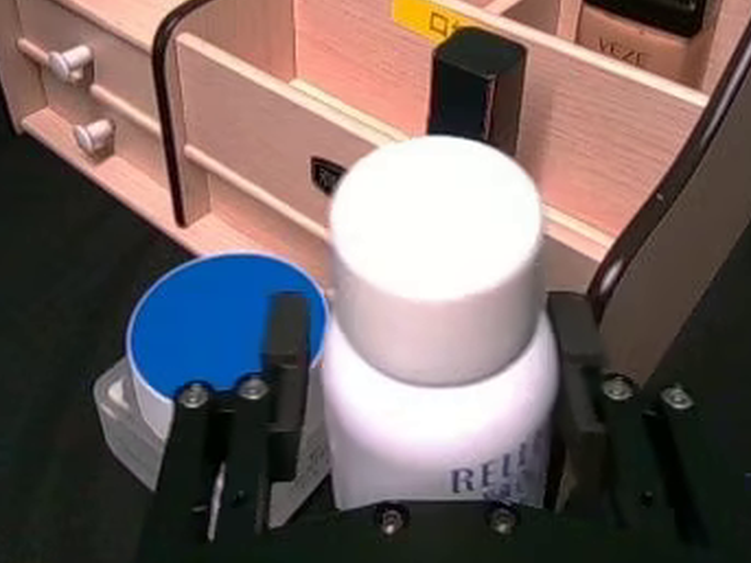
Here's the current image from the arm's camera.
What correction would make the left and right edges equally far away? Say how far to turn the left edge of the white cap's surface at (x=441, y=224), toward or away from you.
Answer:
Turn it toward me by 2°.
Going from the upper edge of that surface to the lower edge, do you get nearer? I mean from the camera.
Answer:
Yes.
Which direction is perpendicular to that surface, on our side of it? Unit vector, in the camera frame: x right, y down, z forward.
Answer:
x=-0.07, y=-0.63, z=-0.78
